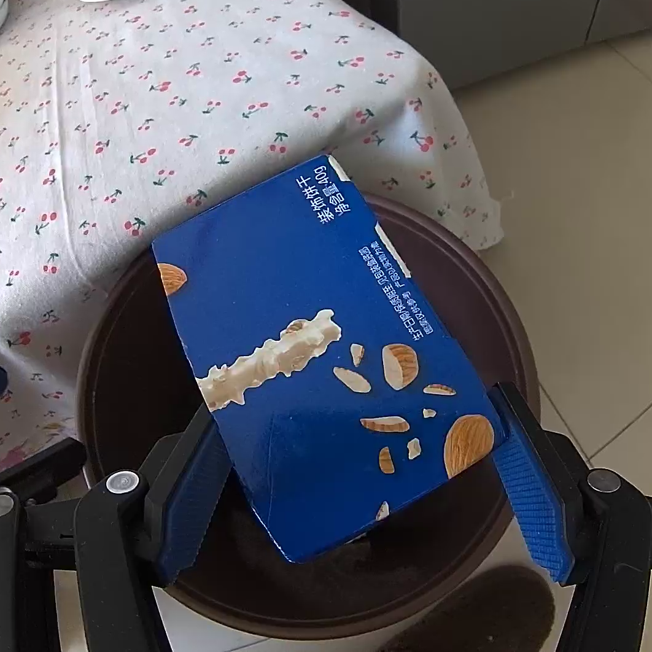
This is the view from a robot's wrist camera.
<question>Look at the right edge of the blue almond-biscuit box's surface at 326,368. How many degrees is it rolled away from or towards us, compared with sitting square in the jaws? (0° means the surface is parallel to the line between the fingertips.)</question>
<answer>0 degrees</answer>
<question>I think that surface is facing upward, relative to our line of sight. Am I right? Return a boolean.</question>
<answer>true</answer>
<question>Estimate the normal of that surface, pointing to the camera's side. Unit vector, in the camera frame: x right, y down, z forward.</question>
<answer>x=-0.07, y=-0.33, z=-0.94</answer>
